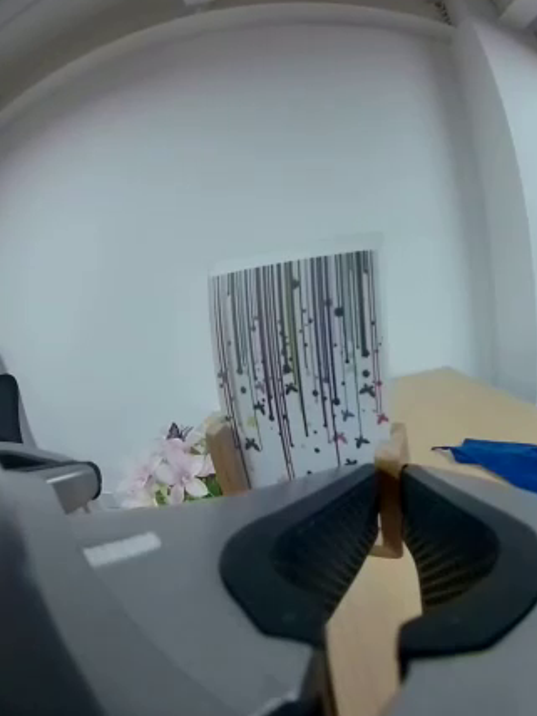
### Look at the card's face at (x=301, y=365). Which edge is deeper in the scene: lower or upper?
The lower edge.

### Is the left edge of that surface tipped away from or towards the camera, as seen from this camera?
Away.

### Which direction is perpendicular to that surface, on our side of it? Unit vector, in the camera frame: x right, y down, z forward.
x=-0.60, y=0.15, z=-0.79

